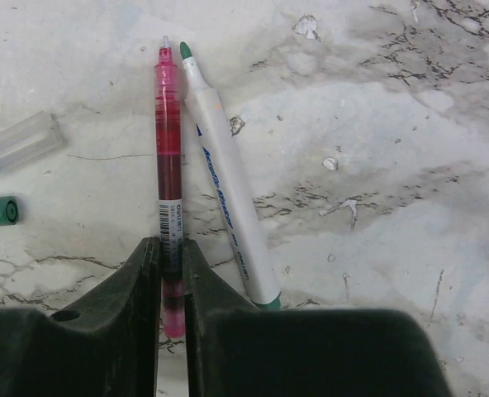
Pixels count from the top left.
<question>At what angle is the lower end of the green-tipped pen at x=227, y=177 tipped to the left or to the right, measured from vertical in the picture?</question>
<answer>17 degrees right</answer>
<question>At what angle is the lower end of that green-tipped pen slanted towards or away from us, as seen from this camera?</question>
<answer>3 degrees away</answer>
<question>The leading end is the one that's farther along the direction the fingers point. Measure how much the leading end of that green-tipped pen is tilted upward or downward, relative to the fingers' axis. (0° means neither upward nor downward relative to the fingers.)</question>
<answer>44 degrees up</answer>
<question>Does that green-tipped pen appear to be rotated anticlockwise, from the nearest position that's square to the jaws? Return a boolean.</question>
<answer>True</answer>
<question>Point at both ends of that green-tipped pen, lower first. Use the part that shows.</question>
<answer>x=269, y=310 and x=184, y=41</answer>
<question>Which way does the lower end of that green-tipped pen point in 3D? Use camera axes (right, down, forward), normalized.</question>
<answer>(0.29, 0.95, 0.11)</answer>
